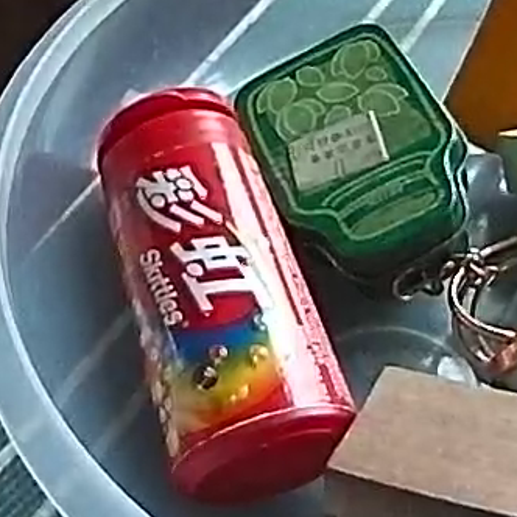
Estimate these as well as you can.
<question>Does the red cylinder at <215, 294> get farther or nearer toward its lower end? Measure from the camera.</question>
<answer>nearer</answer>
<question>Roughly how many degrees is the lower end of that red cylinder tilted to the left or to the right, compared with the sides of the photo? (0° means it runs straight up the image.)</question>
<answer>16 deg to the right</answer>
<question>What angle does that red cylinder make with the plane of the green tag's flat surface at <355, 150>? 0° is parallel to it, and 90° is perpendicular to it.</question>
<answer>4 deg</answer>
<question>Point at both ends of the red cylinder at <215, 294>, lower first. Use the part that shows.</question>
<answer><275, 494> and <157, 92></answer>
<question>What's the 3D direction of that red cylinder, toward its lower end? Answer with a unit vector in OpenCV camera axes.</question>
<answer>(0.26, 0.77, -0.59)</answer>
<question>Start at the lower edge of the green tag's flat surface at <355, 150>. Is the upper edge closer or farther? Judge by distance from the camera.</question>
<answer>farther</answer>
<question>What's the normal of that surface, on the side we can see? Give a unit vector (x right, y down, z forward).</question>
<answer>(-0.35, -0.55, -0.76)</answer>
